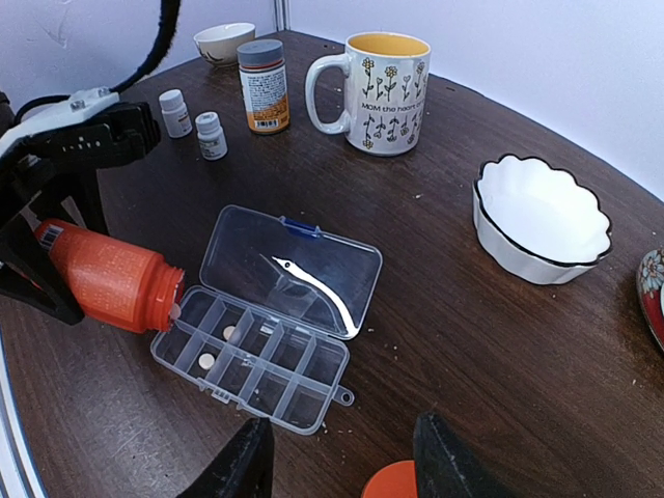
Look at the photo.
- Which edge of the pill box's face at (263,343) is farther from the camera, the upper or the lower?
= Upper.
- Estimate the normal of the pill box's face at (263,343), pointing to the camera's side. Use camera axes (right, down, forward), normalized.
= (0.00, -0.65, -0.76)
